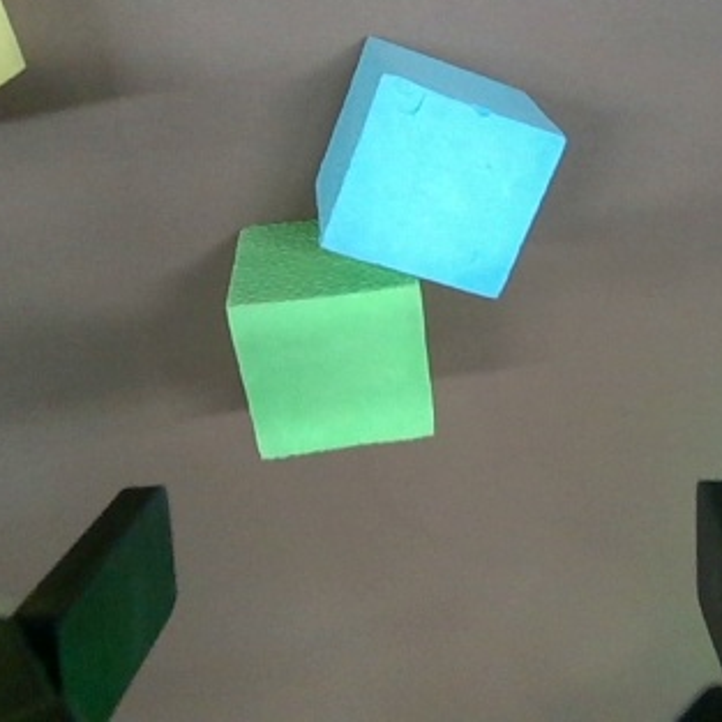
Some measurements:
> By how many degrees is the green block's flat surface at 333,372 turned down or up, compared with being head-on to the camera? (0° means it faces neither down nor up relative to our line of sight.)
Down by 34 deg
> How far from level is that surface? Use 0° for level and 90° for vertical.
2 deg
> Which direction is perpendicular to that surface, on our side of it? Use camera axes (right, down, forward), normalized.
x=0.05, y=0.55, z=-0.83
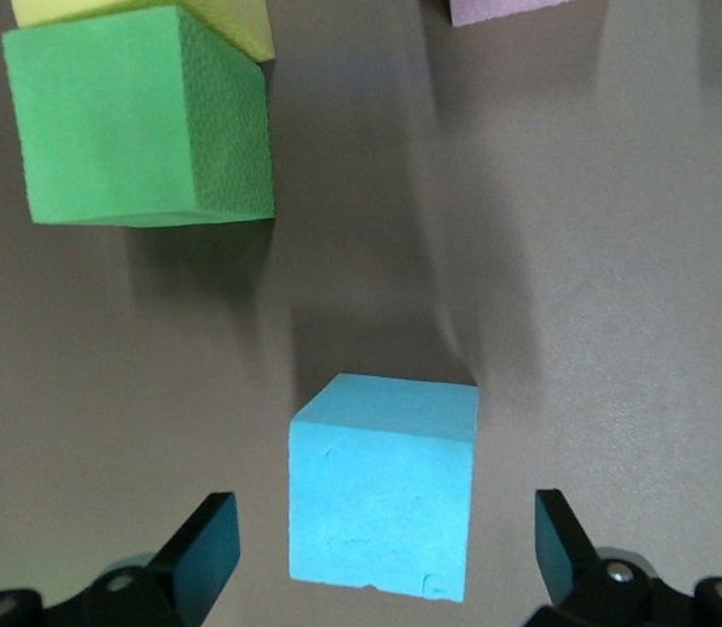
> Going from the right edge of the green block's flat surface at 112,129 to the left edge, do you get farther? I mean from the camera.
Yep
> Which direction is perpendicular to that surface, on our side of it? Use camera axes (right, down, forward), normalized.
x=-0.19, y=0.11, z=-0.98
